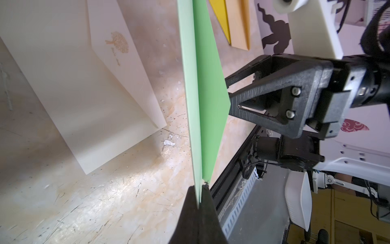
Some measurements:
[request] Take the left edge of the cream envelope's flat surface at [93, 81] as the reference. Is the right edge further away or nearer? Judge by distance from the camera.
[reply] Further away.
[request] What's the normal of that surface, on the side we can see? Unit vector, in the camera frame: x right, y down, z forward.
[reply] x=0.69, y=-0.02, z=-0.72
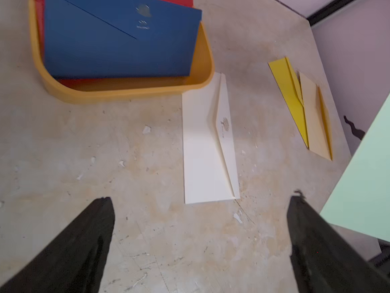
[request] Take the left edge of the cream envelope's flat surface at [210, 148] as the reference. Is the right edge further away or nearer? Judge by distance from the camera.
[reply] Further away.
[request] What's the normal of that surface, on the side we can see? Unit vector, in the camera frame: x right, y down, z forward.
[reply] x=0.56, y=-0.17, z=-0.81
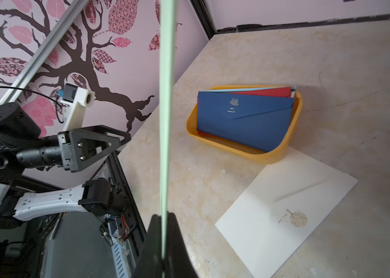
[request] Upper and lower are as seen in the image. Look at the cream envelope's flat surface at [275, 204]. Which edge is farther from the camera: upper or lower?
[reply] Upper.
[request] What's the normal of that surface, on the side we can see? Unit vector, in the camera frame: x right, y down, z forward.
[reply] x=-0.47, y=-0.48, z=-0.74
